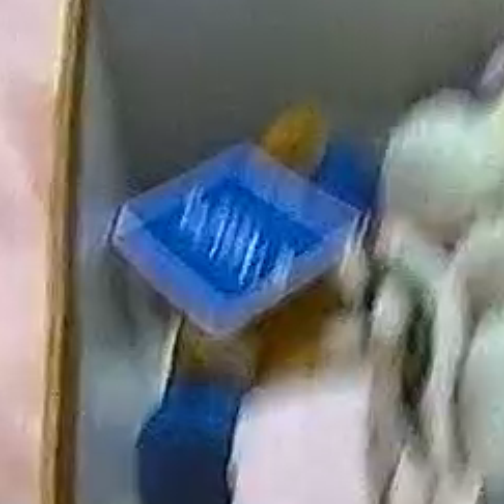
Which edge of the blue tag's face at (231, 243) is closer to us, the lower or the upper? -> the lower edge
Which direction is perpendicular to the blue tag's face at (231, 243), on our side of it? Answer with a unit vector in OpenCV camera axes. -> x=-0.20, y=-0.78, z=-0.59
